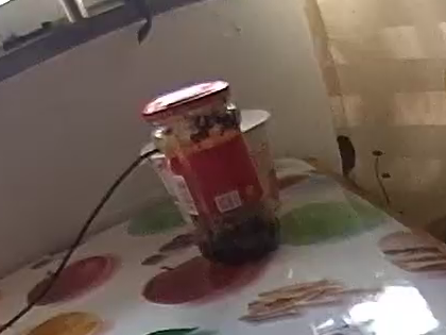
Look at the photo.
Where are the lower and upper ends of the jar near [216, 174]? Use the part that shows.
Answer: [250, 260] and [180, 89]
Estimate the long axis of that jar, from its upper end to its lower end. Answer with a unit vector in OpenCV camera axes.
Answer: (0.34, 0.91, 0.25)
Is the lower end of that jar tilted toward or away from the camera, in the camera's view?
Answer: Away from the camera
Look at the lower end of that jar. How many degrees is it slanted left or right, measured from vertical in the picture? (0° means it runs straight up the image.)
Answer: Right by 22°
